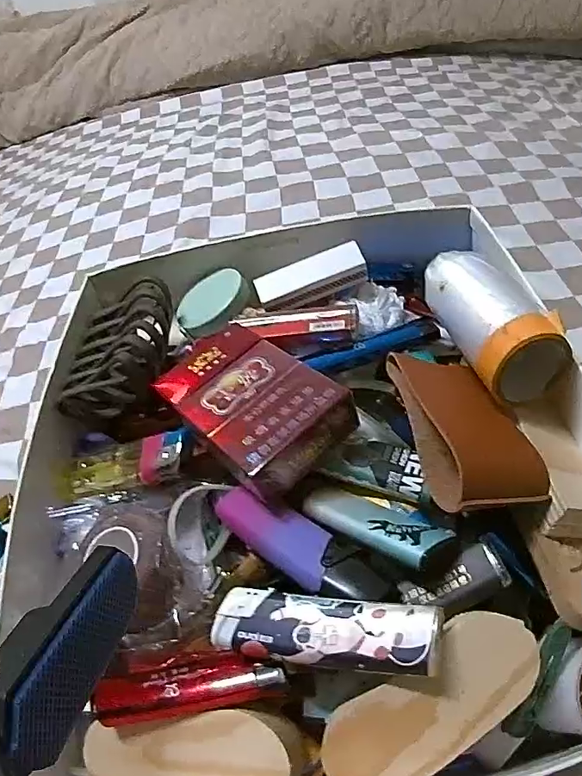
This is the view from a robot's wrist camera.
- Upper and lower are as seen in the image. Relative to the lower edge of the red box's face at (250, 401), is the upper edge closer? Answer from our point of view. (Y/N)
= N
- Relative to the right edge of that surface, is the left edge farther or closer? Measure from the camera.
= farther
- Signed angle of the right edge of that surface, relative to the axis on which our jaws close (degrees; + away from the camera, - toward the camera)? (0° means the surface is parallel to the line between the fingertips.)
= -11
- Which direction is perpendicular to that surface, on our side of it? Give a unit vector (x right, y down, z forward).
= x=-0.28, y=-0.68, z=-0.68
